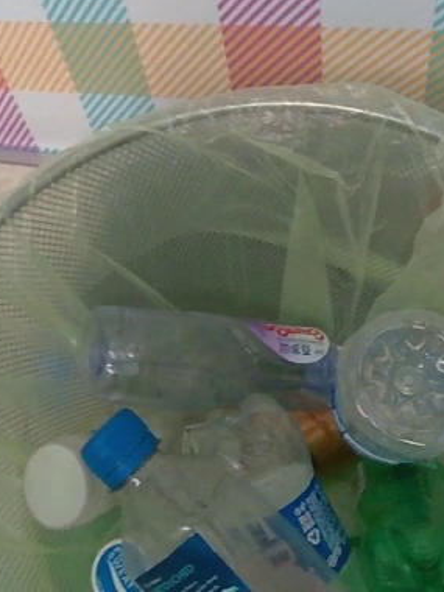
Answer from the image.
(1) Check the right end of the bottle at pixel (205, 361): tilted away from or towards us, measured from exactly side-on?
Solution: Away
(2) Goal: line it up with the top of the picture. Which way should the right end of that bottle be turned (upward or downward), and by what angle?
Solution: Turn it up by 2°
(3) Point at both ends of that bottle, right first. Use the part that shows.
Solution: (333, 365) and (77, 357)
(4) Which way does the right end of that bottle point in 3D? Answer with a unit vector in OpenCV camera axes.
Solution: [0.87, 0.07, 0.49]
